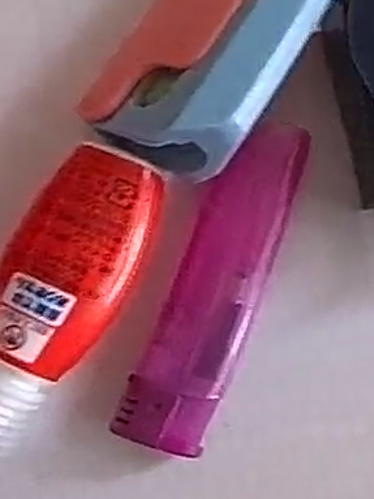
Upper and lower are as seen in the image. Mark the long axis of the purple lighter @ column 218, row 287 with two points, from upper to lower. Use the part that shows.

column 278, row 121 and column 145, row 446

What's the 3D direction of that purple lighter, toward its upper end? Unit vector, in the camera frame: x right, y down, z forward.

[0.33, -0.93, 0.16]

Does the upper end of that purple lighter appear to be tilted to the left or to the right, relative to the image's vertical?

Right.

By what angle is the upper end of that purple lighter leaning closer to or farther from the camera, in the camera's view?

Farther by 8 degrees.

